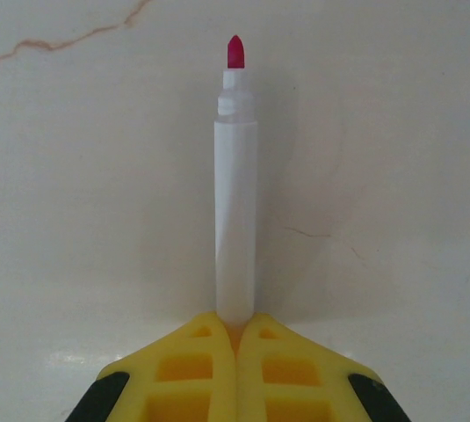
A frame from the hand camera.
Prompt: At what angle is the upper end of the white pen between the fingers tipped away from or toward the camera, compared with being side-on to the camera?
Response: toward by 11 degrees

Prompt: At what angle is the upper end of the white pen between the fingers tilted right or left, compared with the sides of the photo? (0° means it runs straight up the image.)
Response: 0 degrees

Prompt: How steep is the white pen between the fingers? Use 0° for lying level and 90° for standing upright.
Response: 1 degree

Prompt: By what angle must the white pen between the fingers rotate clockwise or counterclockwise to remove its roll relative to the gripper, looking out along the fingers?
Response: 0 degrees

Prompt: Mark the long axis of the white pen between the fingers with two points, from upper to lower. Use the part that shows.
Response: x=235, y=35 and x=235, y=326

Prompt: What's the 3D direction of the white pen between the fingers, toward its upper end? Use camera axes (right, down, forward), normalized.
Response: (0.00, -0.97, -0.23)

